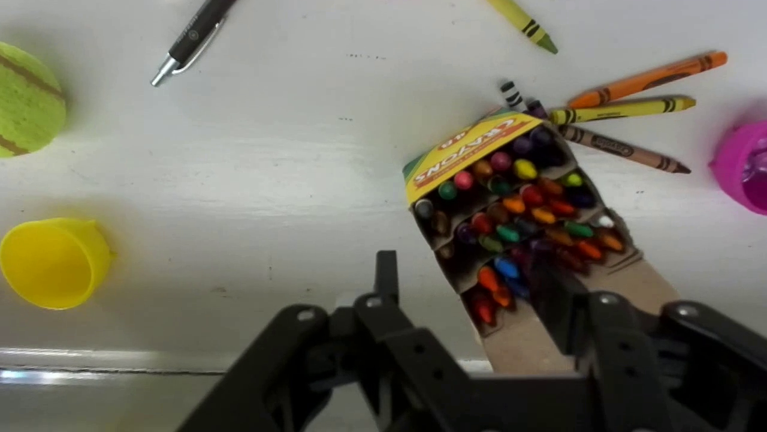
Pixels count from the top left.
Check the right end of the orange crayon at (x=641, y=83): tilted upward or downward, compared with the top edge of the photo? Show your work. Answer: Ends: right (x=727, y=55); left (x=569, y=106)
Result: up
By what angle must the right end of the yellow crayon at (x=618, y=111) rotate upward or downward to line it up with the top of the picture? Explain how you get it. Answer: Ends: right (x=696, y=101); left (x=550, y=119)
Result: turn it down by 7 degrees
